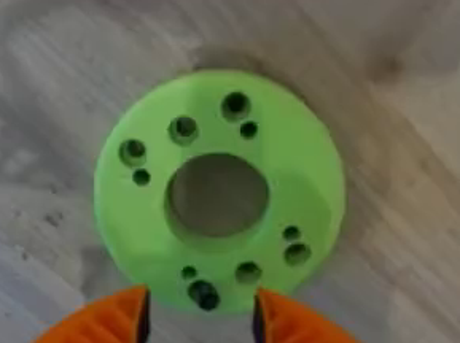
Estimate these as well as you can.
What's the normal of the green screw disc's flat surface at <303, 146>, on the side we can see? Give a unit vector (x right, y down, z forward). [0.04, 0.28, -0.96]
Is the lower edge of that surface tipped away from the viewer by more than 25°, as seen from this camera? nope
